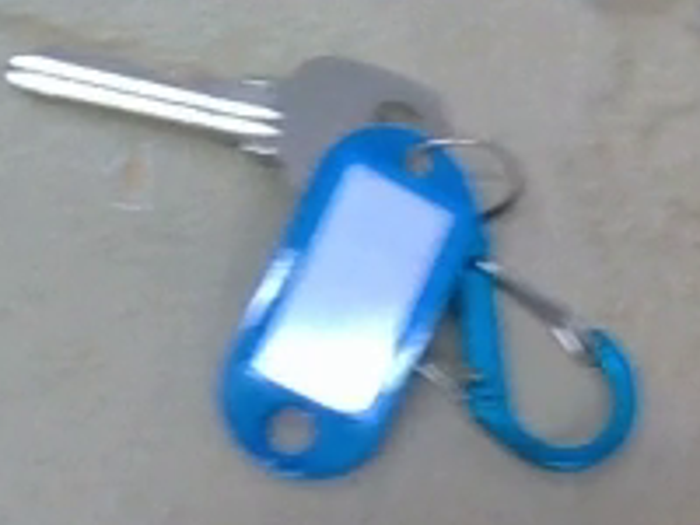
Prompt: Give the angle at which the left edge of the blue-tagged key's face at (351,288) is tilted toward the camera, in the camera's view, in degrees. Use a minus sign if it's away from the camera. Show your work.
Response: Normal (right, down, forward): (-0.05, -0.15, -0.99)
Result: -3

